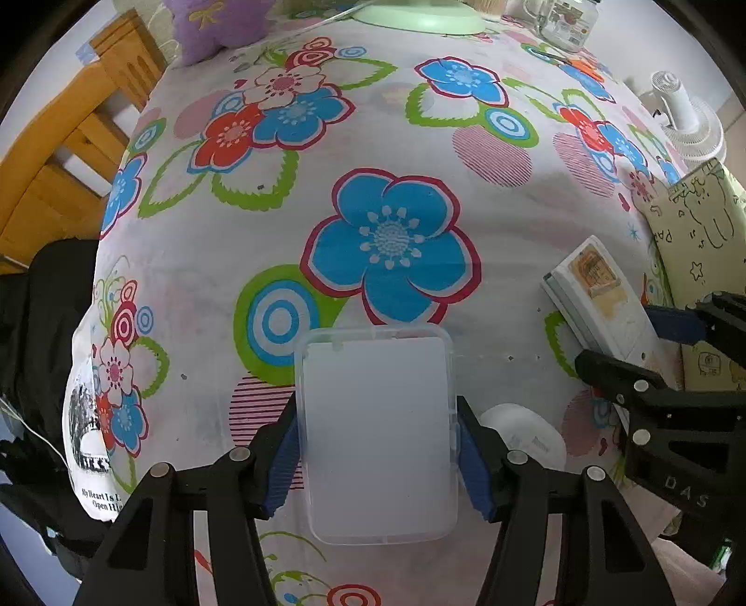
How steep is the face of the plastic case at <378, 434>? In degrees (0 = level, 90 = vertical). 2 degrees.
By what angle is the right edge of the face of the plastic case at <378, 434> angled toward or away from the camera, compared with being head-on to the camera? Away by 2 degrees.
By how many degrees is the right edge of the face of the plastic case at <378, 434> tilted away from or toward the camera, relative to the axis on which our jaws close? Away by 1 degree.
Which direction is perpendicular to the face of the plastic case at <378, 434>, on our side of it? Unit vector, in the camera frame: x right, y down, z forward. x=0.02, y=-0.27, z=-0.96
